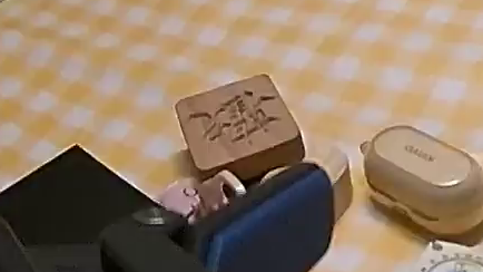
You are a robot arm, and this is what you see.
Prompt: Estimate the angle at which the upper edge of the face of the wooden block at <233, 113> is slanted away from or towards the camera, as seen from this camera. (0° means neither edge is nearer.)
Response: 55 degrees away.

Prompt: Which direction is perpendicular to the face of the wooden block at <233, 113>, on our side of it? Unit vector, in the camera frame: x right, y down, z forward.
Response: (-0.24, -0.78, -0.58)

